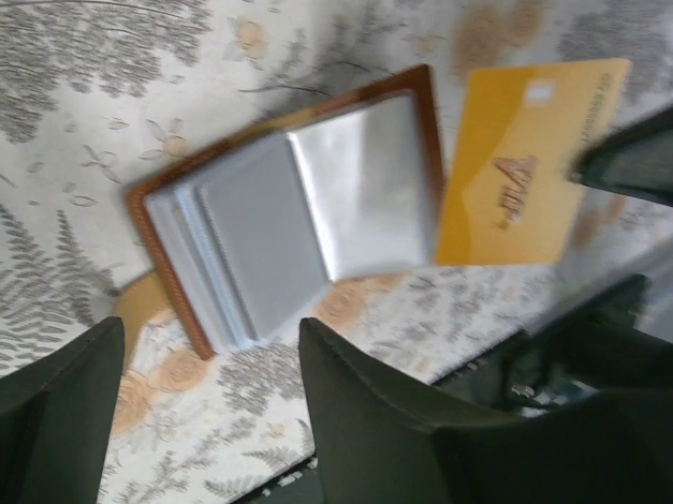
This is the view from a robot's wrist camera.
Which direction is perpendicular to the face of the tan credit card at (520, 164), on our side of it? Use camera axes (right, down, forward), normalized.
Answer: (0.07, 0.51, -0.86)
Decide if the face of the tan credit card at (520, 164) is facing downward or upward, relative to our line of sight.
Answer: Down.
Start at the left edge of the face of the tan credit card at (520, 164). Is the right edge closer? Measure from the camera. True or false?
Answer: False.
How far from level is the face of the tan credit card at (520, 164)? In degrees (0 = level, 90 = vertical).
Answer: 36 degrees.
